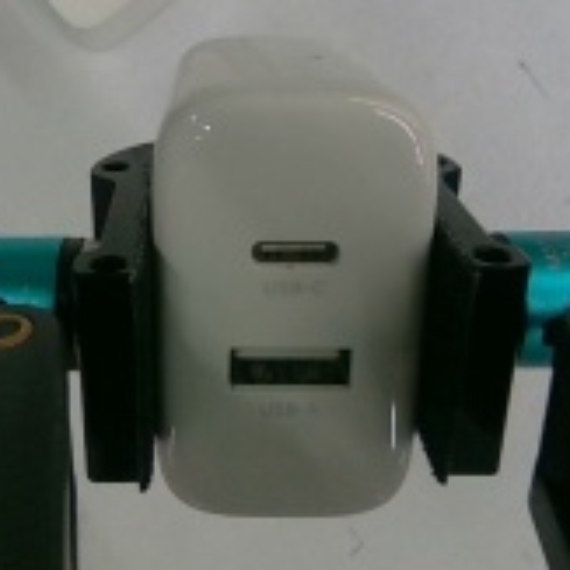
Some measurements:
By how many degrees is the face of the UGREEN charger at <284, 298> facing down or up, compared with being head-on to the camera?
down by 24°

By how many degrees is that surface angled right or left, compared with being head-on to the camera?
right by 7°

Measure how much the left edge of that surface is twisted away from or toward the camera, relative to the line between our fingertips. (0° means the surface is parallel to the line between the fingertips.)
away by 1°

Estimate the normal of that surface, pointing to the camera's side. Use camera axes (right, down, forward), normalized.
[0.11, 0.38, -0.92]

